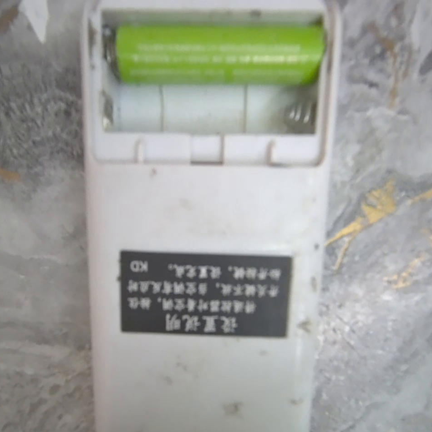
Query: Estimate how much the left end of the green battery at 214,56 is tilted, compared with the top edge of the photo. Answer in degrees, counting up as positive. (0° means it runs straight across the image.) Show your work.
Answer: Ends: left 108,57; right 323,54
Result: -1
